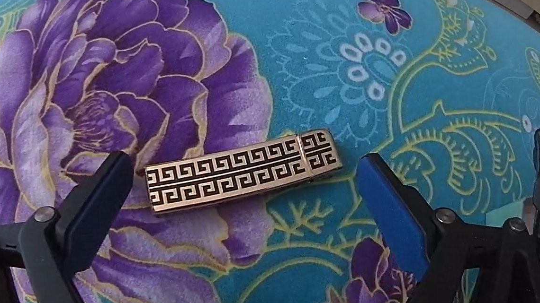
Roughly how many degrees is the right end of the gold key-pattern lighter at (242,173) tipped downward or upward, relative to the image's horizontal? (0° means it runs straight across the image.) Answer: 14° upward
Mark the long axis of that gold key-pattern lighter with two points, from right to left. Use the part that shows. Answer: (336,146) and (146,193)
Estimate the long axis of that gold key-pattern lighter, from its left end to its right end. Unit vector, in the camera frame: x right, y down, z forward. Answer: x=0.95, y=-0.25, z=0.21
